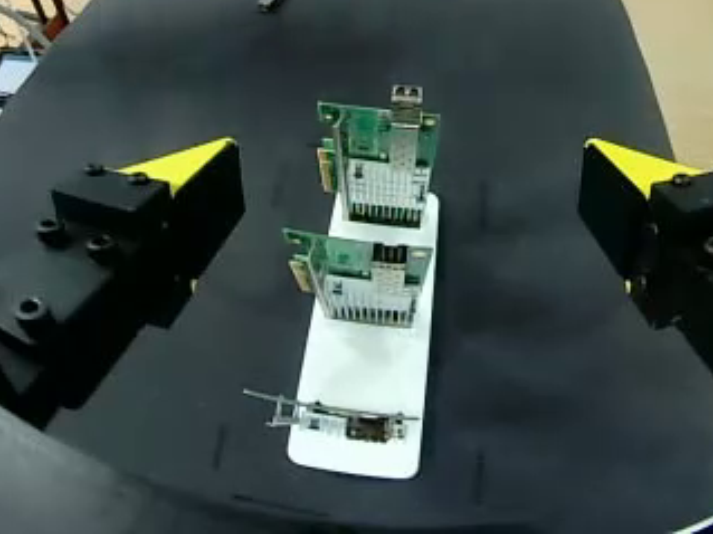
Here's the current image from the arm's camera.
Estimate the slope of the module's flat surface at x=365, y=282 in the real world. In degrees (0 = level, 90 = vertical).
87°
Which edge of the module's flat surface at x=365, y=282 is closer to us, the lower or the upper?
Upper
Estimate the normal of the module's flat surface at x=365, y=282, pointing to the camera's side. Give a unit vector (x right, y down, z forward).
x=-0.11, y=0.92, z=-0.38
